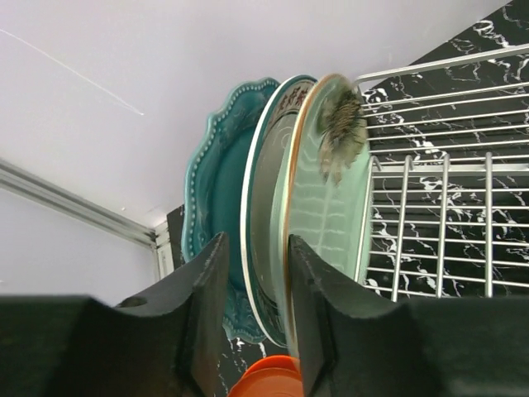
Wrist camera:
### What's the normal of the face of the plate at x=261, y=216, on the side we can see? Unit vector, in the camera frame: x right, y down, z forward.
(0.82, 0.02, -0.57)

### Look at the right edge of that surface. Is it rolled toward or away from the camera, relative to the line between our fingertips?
away from the camera

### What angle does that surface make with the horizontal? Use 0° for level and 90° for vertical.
87°

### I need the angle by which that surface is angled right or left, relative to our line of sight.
right by 55°

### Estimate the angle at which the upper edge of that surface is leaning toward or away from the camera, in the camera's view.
toward the camera by 5°

